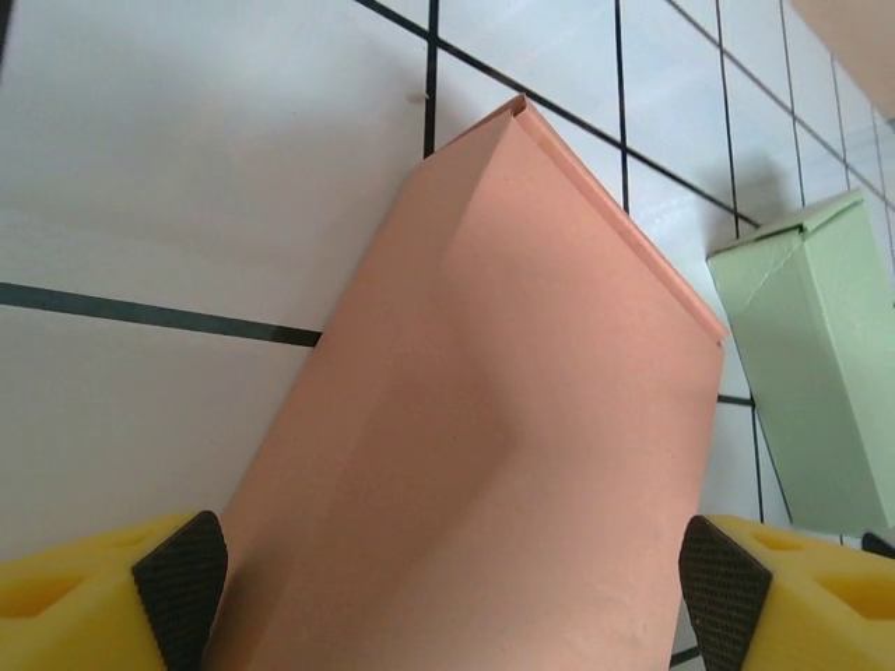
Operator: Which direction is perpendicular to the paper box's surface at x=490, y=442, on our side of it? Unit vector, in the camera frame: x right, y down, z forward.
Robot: [0.62, -0.16, -0.77]
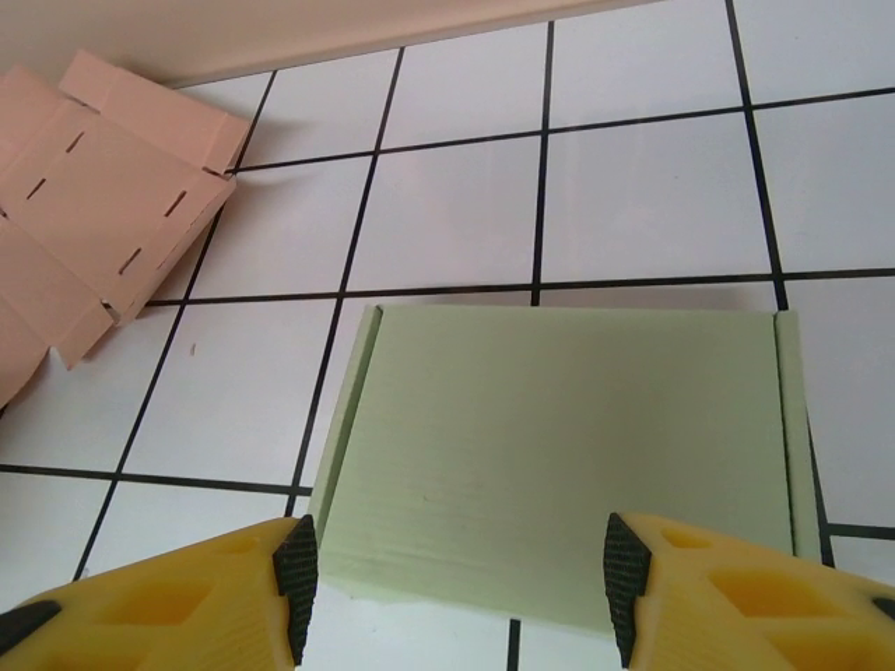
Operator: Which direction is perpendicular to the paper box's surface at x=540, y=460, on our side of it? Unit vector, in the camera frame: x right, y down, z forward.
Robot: [-0.27, -0.46, -0.85]
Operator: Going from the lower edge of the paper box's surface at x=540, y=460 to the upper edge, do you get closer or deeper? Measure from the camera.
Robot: Deeper
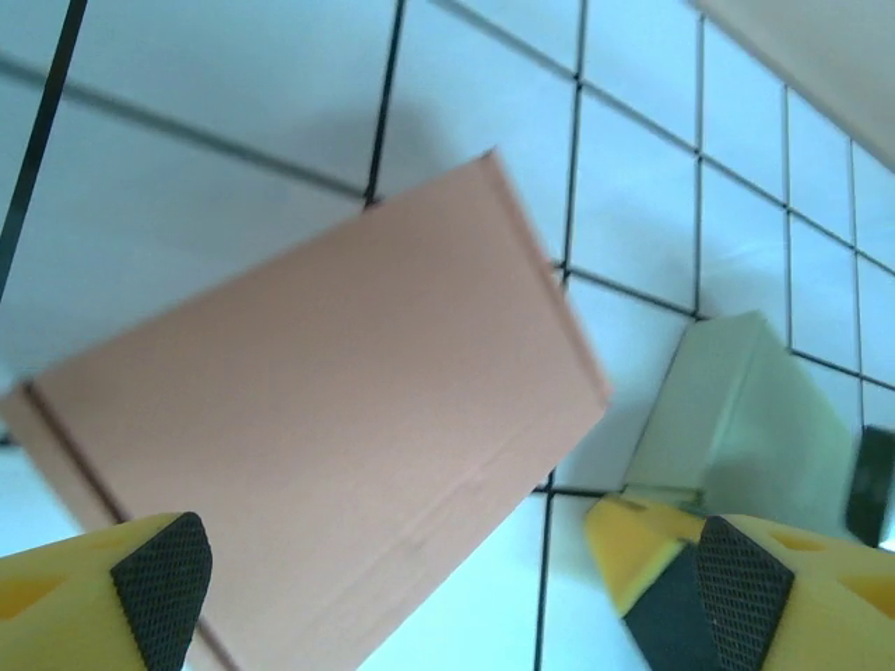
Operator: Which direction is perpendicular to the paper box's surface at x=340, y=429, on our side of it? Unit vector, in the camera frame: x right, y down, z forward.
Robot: [0.51, -0.12, -0.85]
